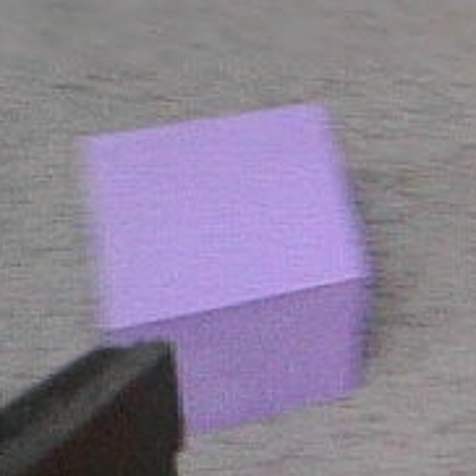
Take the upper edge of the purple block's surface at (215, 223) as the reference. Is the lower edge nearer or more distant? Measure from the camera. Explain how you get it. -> Normal (right, down, forward): x=-0.06, y=-0.61, z=-0.79
Result: Nearer.
